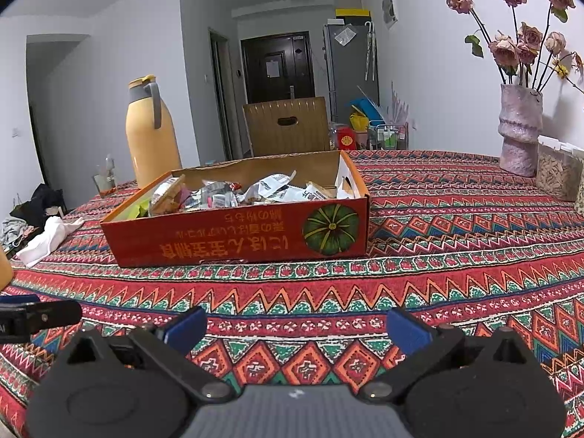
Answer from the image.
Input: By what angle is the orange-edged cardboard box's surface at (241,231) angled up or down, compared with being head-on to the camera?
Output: 32 deg down.
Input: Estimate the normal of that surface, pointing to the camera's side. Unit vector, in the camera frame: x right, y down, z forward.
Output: (-0.04, 0.48, -0.88)
